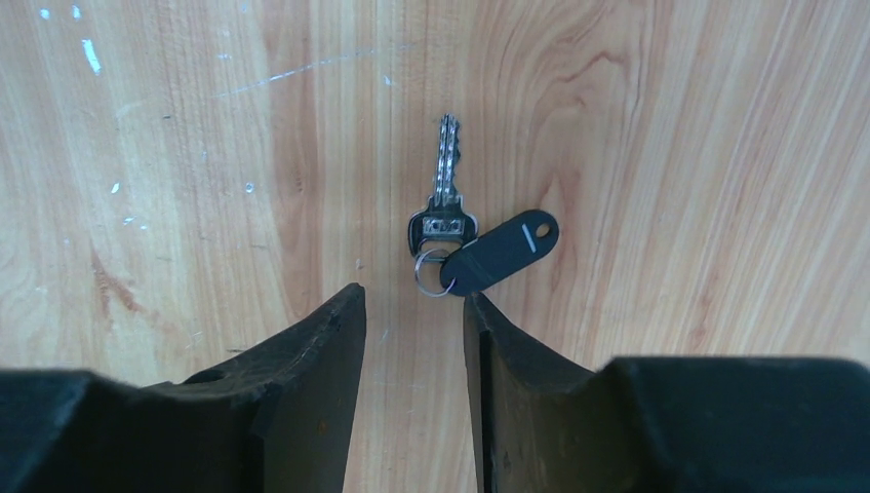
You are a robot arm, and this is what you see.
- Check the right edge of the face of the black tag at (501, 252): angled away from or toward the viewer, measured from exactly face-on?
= Away
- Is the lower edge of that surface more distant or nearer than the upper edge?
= More distant
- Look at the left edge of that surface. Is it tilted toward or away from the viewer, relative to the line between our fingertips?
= Toward
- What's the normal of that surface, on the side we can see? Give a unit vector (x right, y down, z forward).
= x=0.21, y=0.37, z=-0.91
